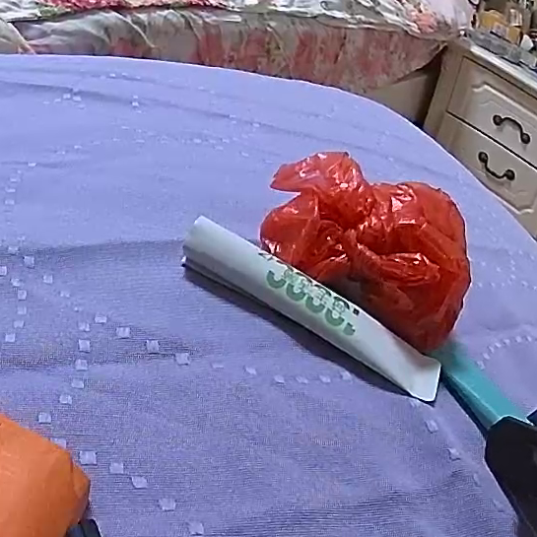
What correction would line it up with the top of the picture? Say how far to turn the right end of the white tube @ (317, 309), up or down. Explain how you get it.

Ends: right (439, 391); left (188, 235)
Result: turn it 32° up

